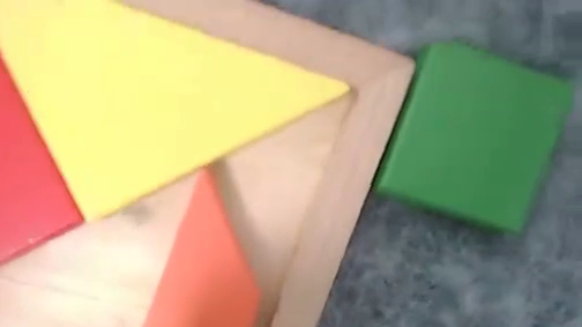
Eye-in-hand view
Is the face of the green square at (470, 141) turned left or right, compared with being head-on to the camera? Right.
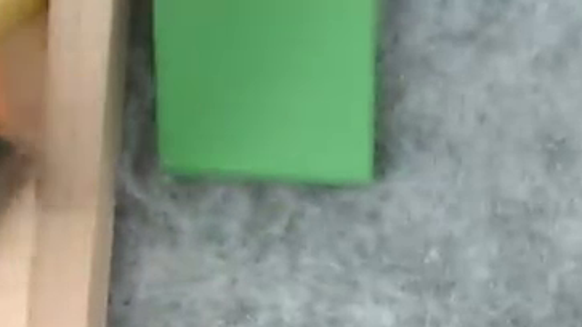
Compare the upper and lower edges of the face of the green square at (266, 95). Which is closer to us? The lower edge.
